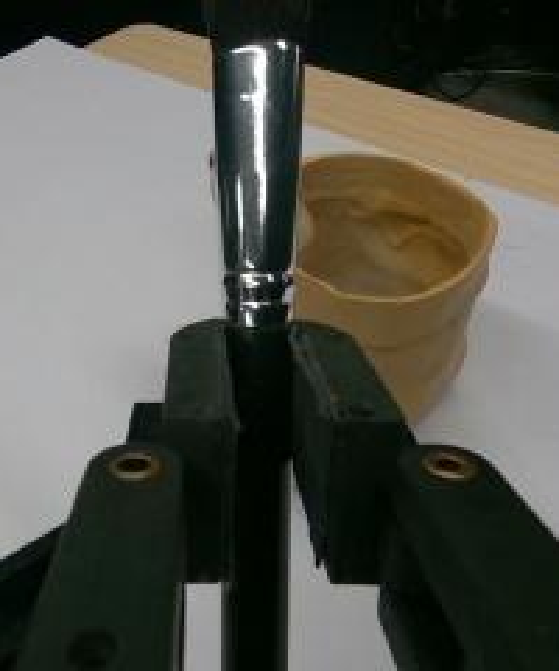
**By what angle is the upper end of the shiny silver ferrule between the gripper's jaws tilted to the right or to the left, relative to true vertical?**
6 degrees to the right

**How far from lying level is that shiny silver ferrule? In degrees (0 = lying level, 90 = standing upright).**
54 degrees

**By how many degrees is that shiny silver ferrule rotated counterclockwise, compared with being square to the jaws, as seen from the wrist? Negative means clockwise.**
2

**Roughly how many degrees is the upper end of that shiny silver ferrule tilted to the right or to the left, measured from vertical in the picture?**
0 degrees

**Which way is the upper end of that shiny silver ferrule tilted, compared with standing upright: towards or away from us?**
Away from us

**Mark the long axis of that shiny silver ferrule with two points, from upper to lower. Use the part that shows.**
<257, 40> and <258, 325>

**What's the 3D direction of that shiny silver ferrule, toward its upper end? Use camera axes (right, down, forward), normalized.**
[0.00, -0.98, -0.21]

